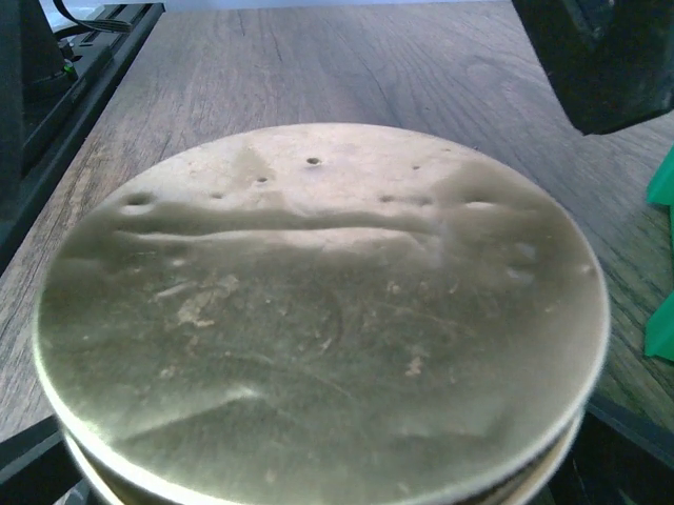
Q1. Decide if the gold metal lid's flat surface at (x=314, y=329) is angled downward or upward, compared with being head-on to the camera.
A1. upward

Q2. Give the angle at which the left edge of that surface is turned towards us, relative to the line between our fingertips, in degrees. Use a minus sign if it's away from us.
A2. -1

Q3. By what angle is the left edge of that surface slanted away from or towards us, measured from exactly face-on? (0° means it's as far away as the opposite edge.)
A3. away from us by 5°

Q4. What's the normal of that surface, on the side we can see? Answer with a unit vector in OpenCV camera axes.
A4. x=-0.02, y=-0.74, z=-0.67

